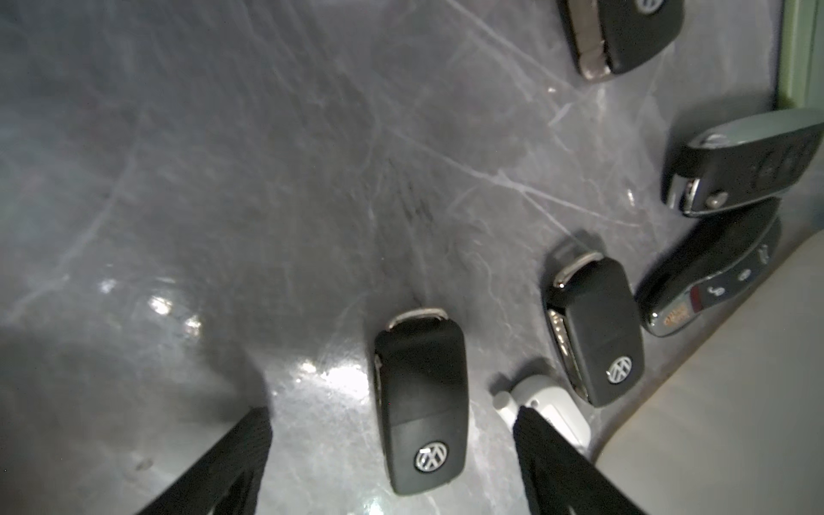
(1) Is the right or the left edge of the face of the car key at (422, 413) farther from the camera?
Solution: The right edge
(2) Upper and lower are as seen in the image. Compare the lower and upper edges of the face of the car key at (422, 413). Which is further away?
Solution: The lower edge
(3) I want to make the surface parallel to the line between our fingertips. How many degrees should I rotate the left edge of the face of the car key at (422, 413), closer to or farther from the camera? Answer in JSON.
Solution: {"turn": "farther", "degrees": 16}
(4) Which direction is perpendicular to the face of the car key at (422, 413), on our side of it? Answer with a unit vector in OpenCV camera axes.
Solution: [0.31, 0.21, -0.93]
